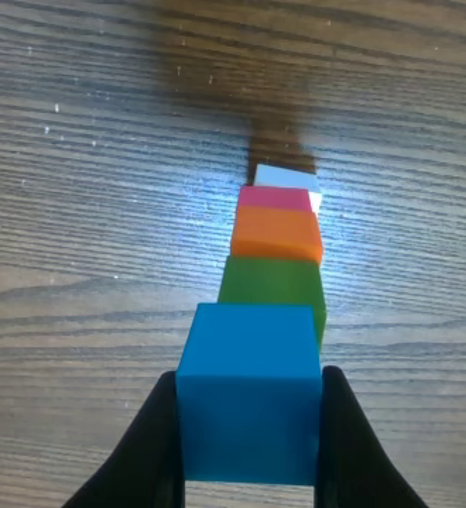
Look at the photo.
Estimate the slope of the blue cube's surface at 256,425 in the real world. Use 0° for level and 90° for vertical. 11°.
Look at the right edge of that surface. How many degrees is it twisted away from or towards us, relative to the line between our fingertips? 3° towards us.
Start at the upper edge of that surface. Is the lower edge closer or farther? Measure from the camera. Farther.
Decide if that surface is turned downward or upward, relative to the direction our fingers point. Upward.
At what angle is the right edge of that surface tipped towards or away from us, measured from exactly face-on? 2° towards us.
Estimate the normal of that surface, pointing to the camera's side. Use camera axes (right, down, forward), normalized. (-0.07, 0.24, -0.97)
